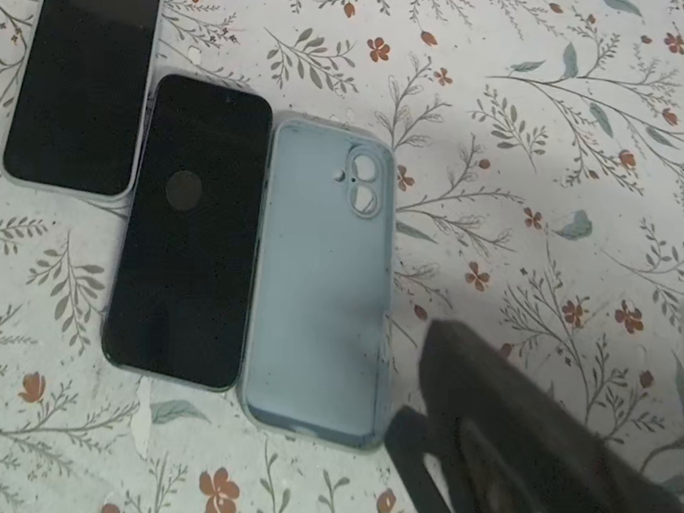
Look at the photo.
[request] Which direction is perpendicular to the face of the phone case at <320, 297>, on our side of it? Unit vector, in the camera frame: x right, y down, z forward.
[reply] x=0.40, y=-0.11, z=-0.91
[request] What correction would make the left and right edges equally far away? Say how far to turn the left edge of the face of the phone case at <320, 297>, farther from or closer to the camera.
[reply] Turn it 22° farther from the camera
